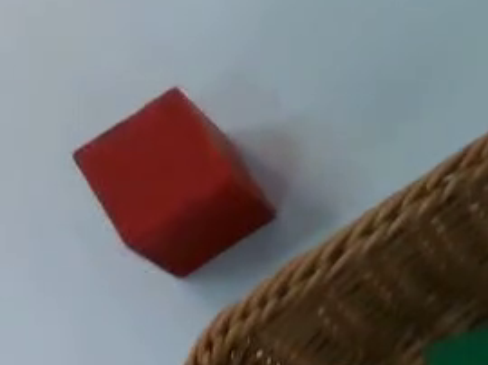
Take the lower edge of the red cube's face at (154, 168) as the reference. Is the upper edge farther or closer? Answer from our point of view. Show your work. Normal (right, down, forward): [-0.35, -0.32, -0.88]
Result: farther
